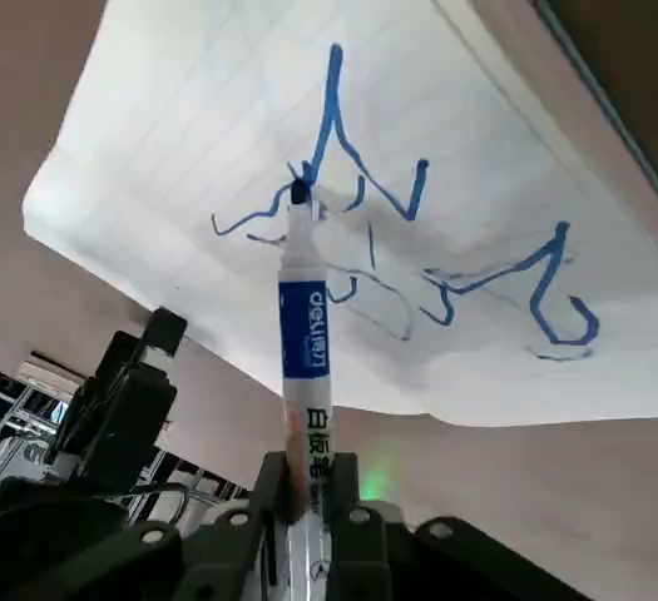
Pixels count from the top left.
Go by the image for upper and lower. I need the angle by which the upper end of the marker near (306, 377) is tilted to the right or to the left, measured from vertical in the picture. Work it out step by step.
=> Ends: upper (299, 179); lower (315, 599)
Result: 2 deg left
